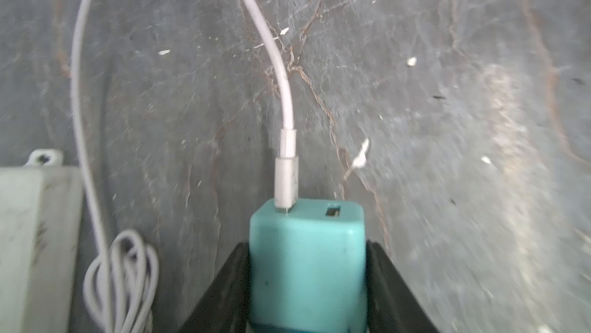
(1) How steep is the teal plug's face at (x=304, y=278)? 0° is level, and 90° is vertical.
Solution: 6°
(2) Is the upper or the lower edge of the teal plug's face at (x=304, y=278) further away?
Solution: Lower
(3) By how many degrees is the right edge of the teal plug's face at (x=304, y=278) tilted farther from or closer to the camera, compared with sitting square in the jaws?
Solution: Closer by 9°
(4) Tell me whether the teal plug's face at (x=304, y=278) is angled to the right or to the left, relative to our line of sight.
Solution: Left
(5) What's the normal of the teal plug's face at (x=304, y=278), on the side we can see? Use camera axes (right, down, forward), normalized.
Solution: x=-0.19, y=0.09, z=-0.98
